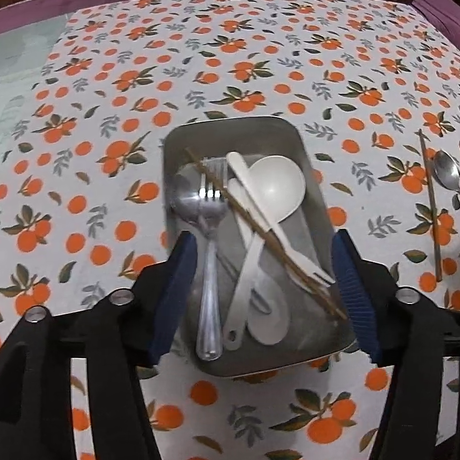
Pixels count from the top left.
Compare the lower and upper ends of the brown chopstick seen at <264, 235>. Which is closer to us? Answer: Lower.
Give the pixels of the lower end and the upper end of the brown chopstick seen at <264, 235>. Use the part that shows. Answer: <344, 318> and <186, 148>
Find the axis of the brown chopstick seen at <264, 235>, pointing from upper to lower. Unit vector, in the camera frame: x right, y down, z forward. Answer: x=0.64, y=0.73, z=-0.24
